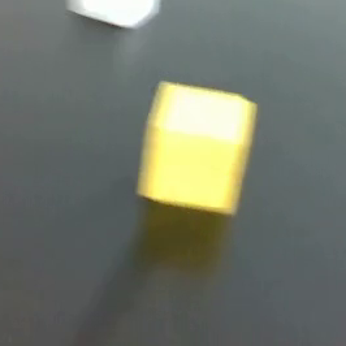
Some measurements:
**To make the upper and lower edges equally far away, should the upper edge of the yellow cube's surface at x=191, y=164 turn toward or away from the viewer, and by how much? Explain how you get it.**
Normal (right, down, forward): [-0.09, 0.58, -0.81]
Result: turn it 35° away from the viewer

